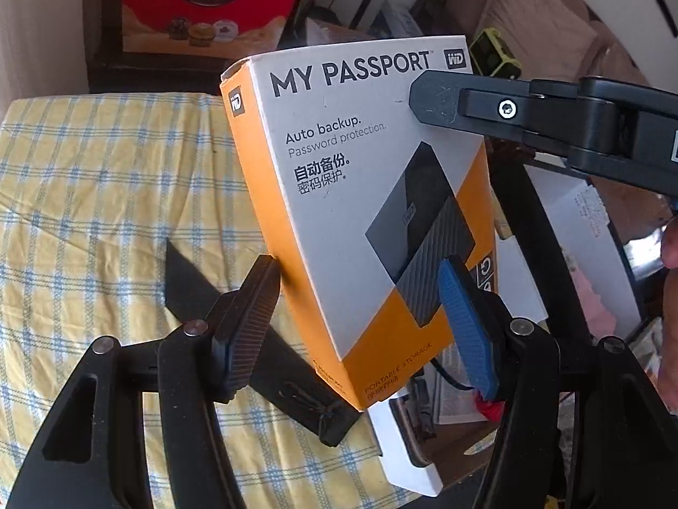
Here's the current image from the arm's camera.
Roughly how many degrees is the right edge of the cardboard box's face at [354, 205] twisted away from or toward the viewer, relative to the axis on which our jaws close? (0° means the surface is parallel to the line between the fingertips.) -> Away by 32 deg
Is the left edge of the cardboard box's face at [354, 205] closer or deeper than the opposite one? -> Closer
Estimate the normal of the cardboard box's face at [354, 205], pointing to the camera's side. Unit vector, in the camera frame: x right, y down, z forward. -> (0.50, 0.23, -0.84)
